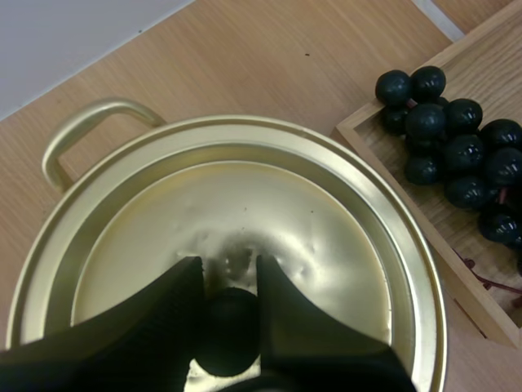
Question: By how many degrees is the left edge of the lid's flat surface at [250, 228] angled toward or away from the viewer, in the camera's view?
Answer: Away by 4°.

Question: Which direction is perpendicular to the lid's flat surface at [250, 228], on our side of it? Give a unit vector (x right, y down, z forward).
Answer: (-0.03, -0.12, -0.99)

